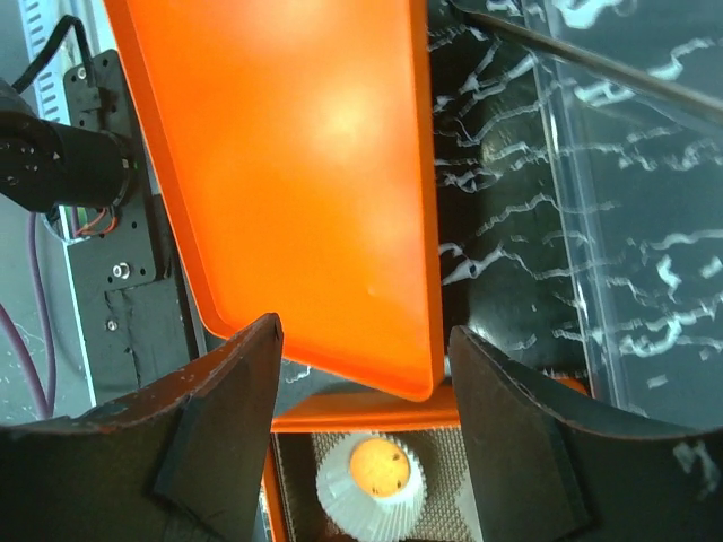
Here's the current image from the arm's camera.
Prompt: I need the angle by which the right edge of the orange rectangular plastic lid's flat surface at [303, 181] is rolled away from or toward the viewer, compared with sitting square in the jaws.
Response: 33 deg toward the viewer

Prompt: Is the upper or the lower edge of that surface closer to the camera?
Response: the upper edge

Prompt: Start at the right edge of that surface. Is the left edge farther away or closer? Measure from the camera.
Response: farther away

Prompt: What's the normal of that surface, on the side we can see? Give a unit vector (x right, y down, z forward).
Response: x=-0.56, y=0.32, z=-0.76

